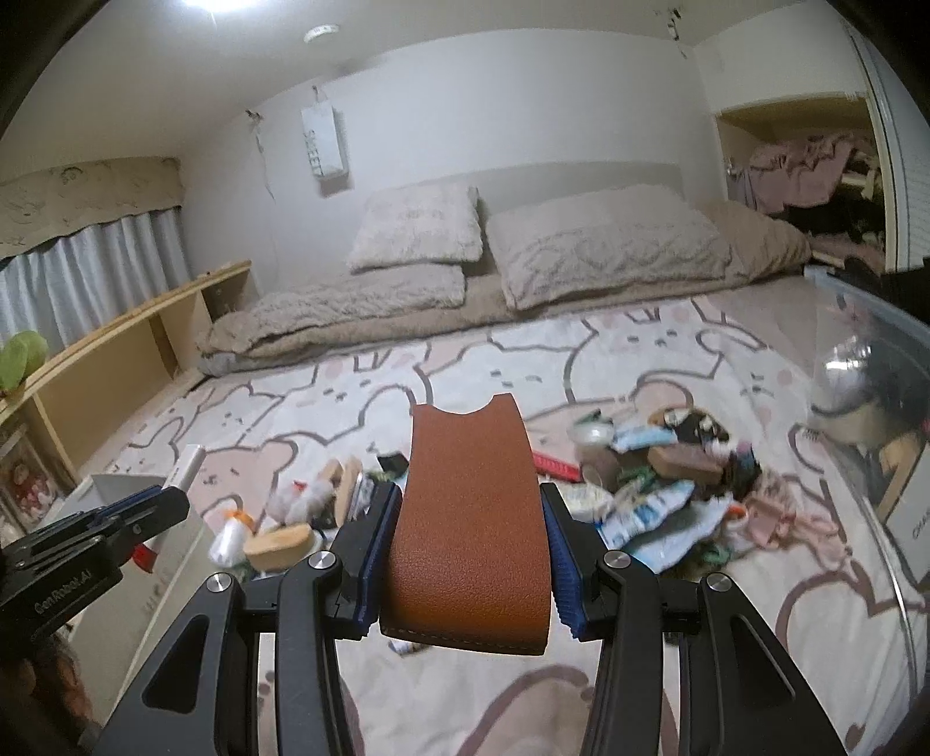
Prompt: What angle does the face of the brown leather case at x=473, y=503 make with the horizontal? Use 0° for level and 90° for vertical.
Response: 11 degrees

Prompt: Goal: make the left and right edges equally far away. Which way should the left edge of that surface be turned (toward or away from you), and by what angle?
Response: turn it 1 degree toward me

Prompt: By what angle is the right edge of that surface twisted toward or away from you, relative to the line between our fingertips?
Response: 2 degrees toward

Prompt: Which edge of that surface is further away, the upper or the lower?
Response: upper

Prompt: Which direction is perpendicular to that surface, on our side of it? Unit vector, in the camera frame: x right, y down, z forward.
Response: (-0.03, -0.87, -0.50)

